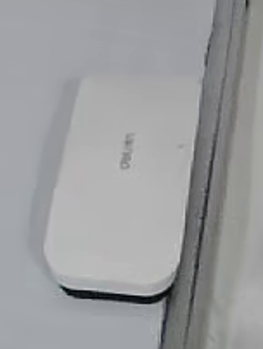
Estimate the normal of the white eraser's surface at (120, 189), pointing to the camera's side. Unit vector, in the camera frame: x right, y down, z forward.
x=-0.04, y=-0.67, z=-0.74
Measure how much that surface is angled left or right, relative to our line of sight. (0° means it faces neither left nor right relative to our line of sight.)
3° left
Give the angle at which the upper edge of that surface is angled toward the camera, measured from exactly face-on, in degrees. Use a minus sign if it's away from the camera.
-41
